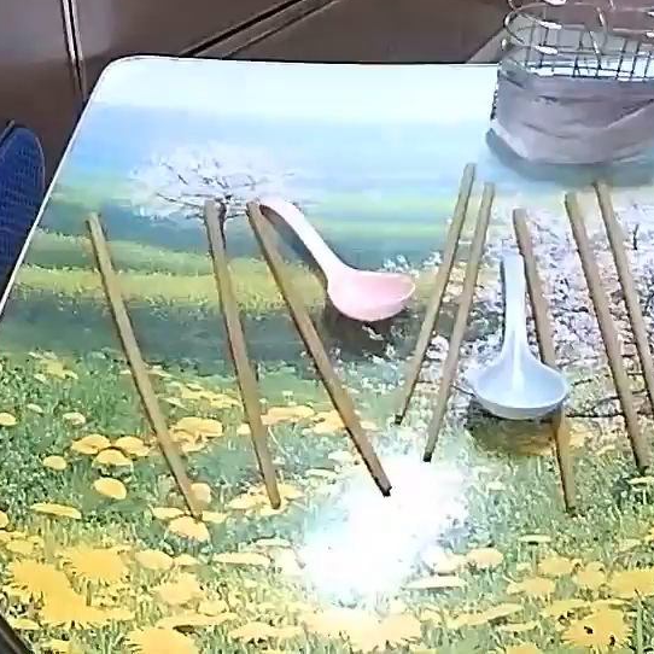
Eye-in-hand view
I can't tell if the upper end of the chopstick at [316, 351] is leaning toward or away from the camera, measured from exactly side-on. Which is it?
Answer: away from the camera
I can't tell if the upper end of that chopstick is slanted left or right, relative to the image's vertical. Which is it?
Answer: left
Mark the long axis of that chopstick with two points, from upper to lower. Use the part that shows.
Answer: [249, 202] and [389, 494]
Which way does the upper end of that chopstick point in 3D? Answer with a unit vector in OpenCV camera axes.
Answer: [-0.34, -0.72, 0.61]
